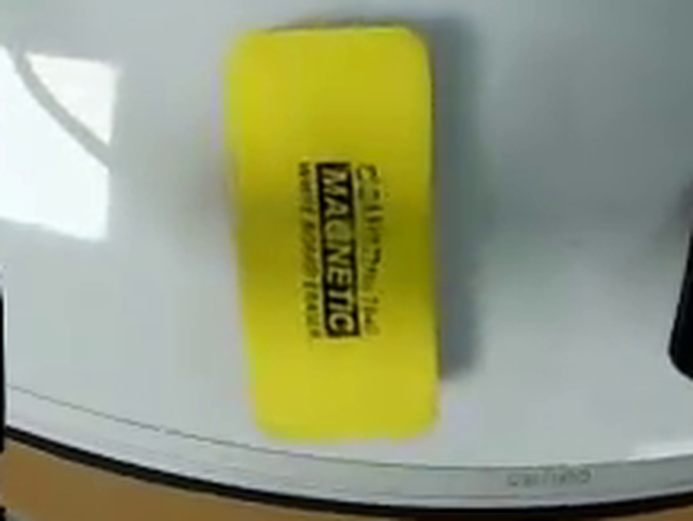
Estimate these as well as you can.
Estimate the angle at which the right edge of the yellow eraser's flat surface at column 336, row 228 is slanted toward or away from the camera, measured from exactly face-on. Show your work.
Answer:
Normal (right, down, forward): x=-0.03, y=0.30, z=-0.95
Result: 3 degrees toward
